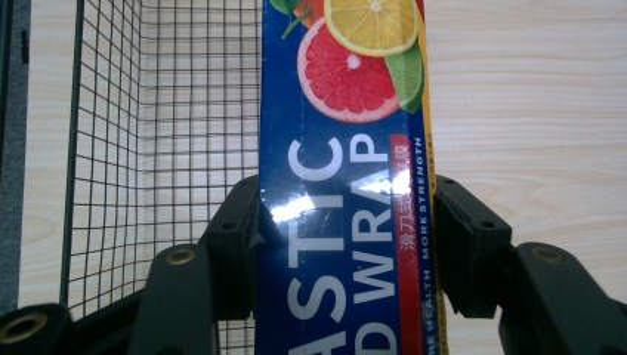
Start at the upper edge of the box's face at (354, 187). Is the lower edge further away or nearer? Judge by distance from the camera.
Nearer.
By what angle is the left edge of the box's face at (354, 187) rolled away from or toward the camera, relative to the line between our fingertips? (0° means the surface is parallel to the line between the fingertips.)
0°.
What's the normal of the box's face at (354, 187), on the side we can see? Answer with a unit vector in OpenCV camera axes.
[0.00, -0.18, -0.98]
